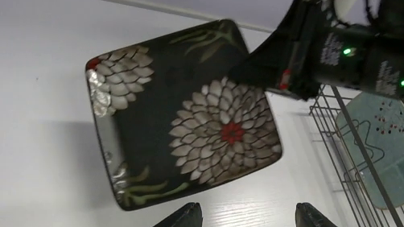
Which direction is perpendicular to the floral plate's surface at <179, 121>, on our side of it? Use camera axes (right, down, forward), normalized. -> x=-0.07, y=-0.35, z=-0.93
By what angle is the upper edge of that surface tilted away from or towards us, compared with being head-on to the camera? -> Away by 19°
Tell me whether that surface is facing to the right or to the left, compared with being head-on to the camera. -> Left
